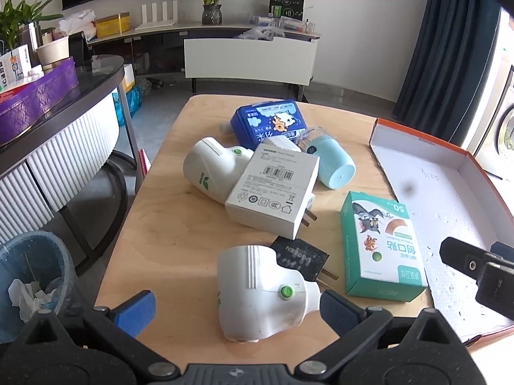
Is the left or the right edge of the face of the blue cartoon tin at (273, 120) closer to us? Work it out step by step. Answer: Normal (right, down, forward): [0.42, -0.19, -0.89]
Result: Left
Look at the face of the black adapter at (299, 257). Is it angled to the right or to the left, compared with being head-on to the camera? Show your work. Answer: Normal (right, down, forward): [0.08, -0.72, -0.69]
Result: Right
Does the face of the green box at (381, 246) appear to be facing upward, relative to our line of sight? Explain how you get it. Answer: Normal (right, down, forward): [0.09, -0.73, -0.68]
Result: Yep
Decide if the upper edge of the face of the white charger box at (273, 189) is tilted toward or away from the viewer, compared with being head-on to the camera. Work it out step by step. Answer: Normal (right, down, forward): [-0.11, -0.63, -0.77]
Result: Away
